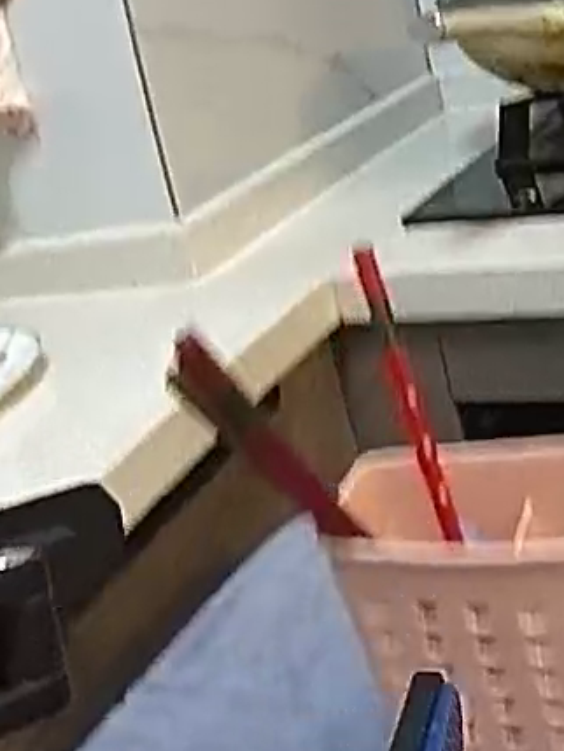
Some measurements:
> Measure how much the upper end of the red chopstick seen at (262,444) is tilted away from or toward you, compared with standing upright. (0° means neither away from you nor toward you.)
0°
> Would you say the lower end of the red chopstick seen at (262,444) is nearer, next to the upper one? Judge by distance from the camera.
No
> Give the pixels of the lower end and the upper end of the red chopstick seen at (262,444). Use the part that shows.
(358,542) and (168,345)
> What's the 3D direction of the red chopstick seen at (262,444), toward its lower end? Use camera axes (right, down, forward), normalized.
[0.63, 0.69, 0.35]
